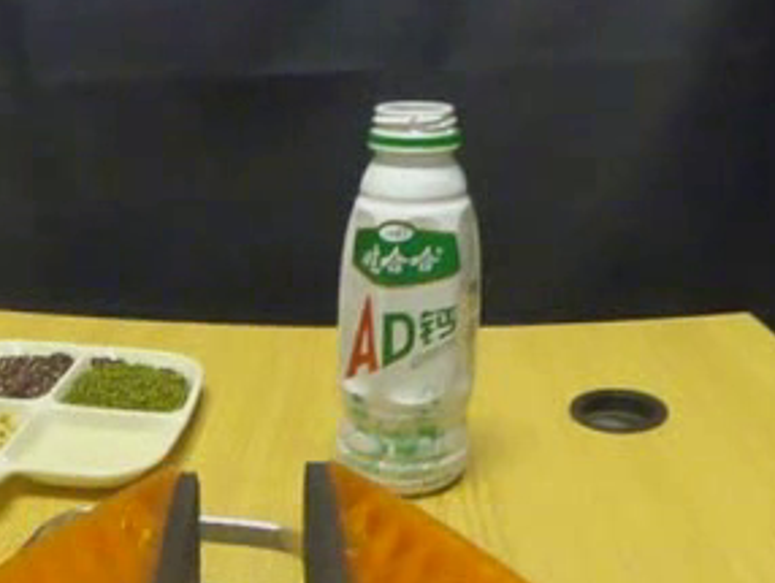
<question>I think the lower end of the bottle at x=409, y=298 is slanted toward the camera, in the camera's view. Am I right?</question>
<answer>no</answer>
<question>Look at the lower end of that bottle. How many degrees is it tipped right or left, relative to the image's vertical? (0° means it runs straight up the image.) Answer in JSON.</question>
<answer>{"direction": "left", "degrees": 1}</answer>
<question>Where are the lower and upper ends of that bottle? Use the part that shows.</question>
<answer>x=403, y=494 and x=410, y=101</answer>
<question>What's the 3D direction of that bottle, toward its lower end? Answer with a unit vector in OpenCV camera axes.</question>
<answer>[0.00, 0.96, 0.27]</answer>
